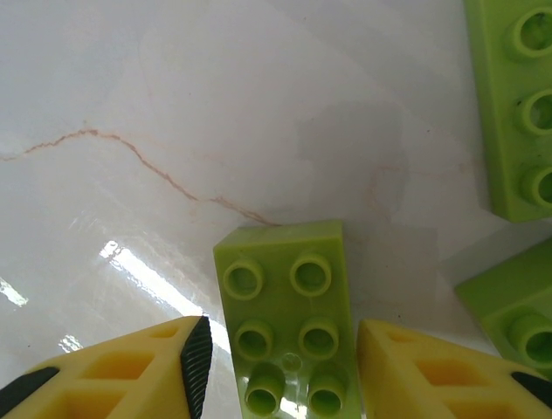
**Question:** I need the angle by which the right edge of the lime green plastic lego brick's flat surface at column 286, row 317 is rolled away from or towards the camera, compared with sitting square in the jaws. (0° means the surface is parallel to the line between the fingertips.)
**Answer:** towards by 9 degrees

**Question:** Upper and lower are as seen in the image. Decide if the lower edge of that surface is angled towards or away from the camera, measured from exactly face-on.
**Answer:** away

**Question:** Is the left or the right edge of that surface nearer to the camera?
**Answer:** right

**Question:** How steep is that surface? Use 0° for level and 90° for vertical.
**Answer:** 1 degree

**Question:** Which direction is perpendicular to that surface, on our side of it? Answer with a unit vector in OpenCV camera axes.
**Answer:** (-0.18, 0.17, -0.97)

